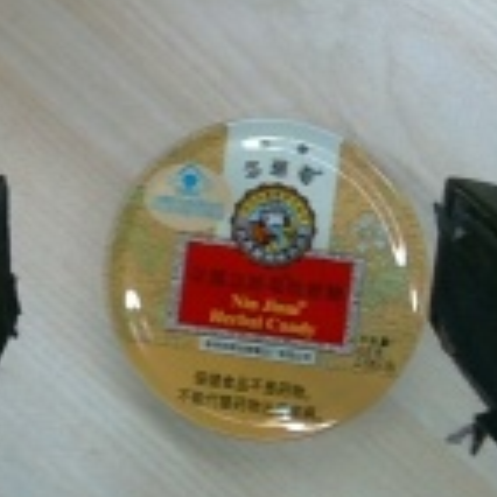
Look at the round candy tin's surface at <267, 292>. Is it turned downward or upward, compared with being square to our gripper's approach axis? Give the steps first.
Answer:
Normal (right, down, forward): [0.08, 0.03, -1.00]
Fingers: [-0.12, -0.39, 0.91]
Result: Up.
